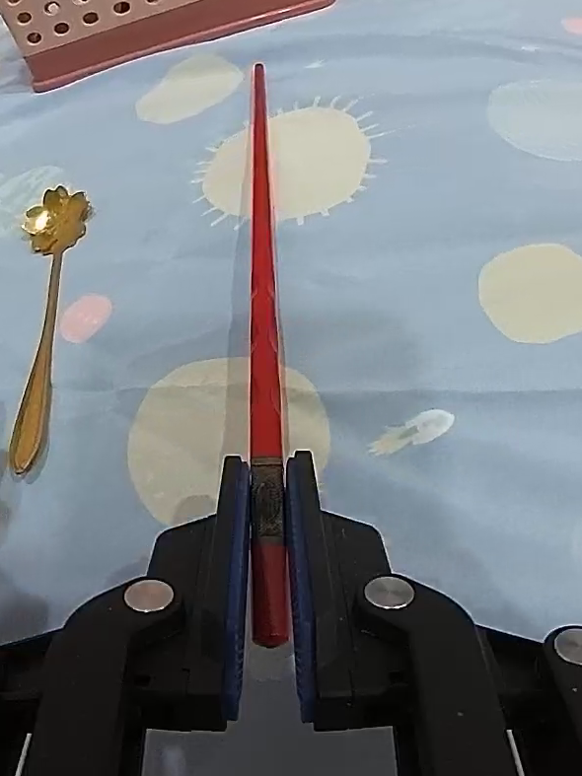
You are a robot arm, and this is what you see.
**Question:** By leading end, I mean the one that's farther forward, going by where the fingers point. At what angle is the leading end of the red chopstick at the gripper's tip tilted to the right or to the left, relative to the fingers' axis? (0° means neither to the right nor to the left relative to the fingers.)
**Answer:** Left by 2°.

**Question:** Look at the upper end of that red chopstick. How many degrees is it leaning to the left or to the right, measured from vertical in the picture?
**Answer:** Left by 1°.

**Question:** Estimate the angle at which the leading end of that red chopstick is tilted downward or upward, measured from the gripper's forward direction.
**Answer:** Up by 30°.

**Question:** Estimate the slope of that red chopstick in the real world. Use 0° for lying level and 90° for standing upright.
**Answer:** 6°.

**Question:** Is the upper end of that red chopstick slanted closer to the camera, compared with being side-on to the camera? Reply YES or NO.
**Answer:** NO

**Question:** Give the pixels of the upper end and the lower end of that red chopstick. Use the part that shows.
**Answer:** <258, 63> and <272, 646>

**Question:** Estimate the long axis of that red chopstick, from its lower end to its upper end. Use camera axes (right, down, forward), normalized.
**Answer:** (-0.05, -0.77, 0.63)

